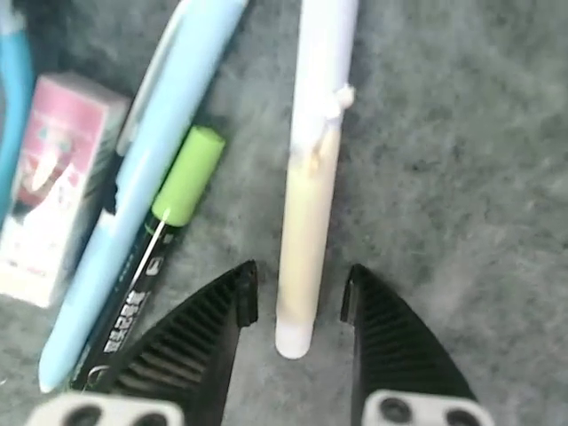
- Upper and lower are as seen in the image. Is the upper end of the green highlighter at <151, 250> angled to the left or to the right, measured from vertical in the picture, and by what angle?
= 26° to the right
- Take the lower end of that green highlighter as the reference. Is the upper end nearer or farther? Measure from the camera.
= nearer
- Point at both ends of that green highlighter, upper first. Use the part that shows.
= <210, 129> and <81, 391>
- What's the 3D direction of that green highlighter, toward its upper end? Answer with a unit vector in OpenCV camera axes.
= x=0.49, y=-0.81, z=-0.34
